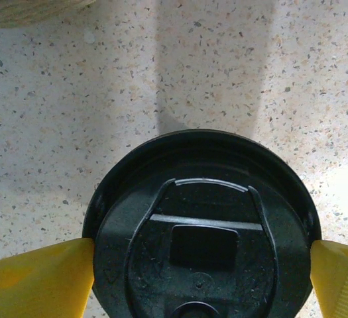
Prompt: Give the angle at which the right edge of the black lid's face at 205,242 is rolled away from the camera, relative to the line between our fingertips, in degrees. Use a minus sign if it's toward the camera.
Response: 0

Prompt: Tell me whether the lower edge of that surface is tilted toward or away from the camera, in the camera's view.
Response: Away

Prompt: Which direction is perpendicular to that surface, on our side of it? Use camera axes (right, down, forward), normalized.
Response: (-0.11, 0.13, -0.99)

